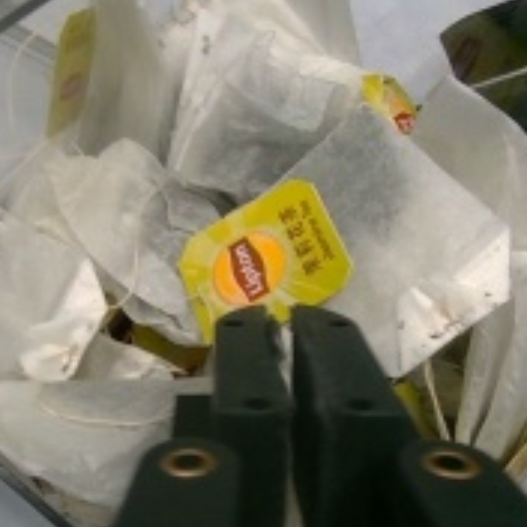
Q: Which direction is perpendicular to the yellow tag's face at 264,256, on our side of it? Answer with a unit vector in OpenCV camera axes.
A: [-0.39, -0.38, -0.84]
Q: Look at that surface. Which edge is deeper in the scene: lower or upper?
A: upper
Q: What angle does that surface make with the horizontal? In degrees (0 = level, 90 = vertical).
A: 29°
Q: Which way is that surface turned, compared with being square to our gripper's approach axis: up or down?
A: up
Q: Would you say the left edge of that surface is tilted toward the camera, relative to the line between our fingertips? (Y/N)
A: N
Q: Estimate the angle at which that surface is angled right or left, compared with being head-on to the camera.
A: 25° left
